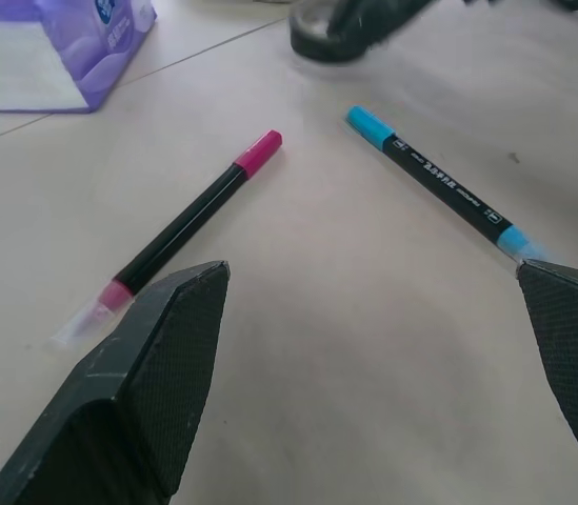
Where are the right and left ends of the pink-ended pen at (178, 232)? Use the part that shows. (278, 133) and (65, 346)
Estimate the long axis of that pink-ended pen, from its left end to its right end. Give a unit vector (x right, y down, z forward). x=0.55, y=-0.71, z=0.45
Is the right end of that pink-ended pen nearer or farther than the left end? farther
